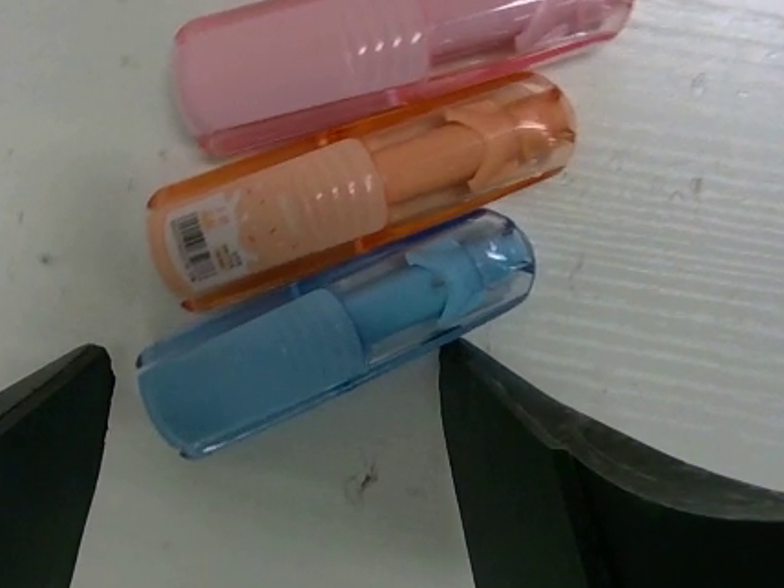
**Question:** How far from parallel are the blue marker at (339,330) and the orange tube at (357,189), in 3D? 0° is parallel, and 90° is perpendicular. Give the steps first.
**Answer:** Ends: right (529,245); left (149,413)
Axis, left to right (right, down, forward): (0.91, -0.41, -0.04)
Other ends: right (570,108); left (156,267)
Other axis, left to right: (0.94, -0.33, -0.10)
Result: 6 degrees

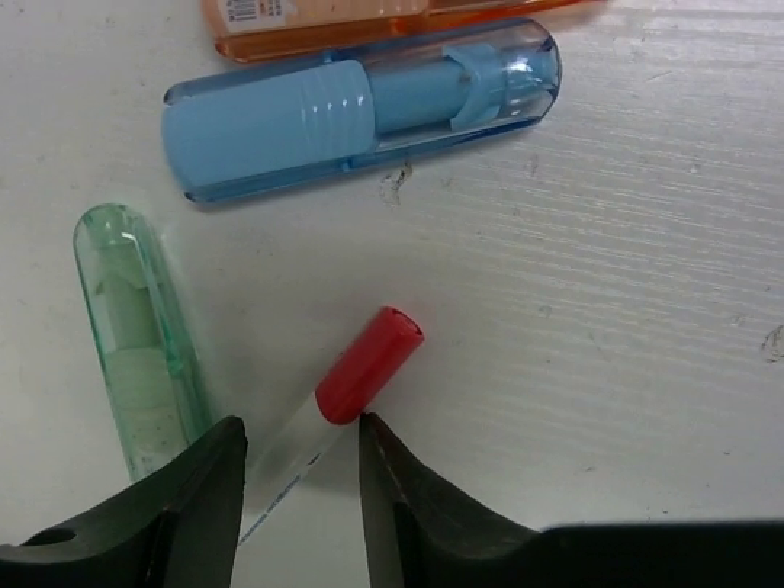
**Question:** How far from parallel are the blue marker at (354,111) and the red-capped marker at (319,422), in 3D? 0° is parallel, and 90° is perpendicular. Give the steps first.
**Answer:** Ends: right (559,60); left (167,159)
Axis, left to right (right, down, forward): (0.98, -0.17, -0.10)
Other ends: upper (408,317); lower (226,532)
Other axis, lower to upper: (0.58, -0.73, -0.36)
Result: 43 degrees

